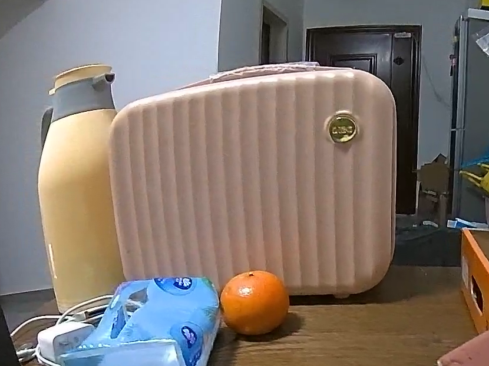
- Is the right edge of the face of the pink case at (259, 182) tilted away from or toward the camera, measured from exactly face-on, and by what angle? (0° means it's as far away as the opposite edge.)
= Toward by 15°
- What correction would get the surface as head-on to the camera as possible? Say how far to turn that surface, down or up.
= Turn it up by 7°
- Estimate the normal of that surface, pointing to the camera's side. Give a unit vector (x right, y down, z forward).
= x=-0.29, y=0.11, z=-0.95
